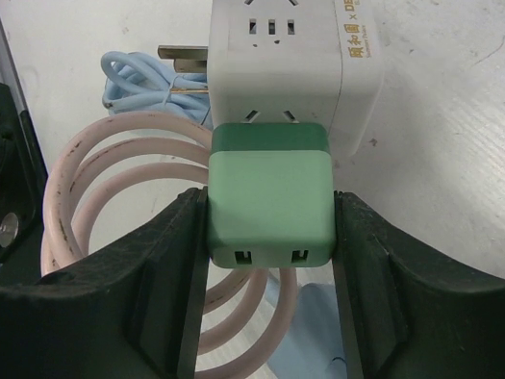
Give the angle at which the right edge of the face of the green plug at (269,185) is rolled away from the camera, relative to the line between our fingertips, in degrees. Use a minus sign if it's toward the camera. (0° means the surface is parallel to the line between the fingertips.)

0

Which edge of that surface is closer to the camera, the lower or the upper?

The lower edge

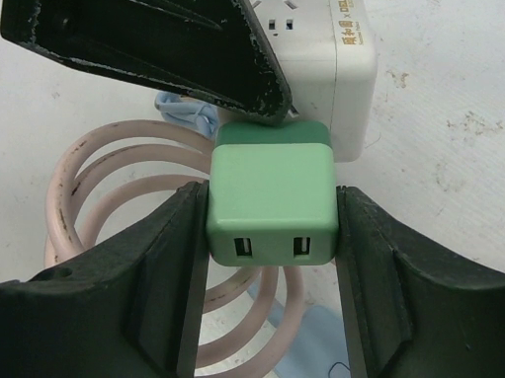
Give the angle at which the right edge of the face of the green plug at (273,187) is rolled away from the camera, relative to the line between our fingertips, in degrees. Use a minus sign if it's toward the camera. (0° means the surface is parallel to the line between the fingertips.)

-1

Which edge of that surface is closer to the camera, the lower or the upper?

The lower edge

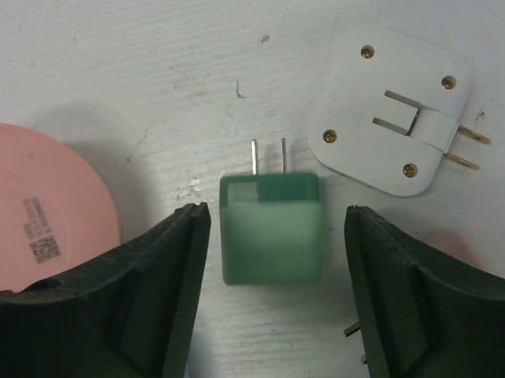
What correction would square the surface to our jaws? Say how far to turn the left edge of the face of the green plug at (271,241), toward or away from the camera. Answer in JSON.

{"turn": "toward", "degrees": 6}

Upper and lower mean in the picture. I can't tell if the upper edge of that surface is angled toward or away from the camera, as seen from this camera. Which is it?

Toward

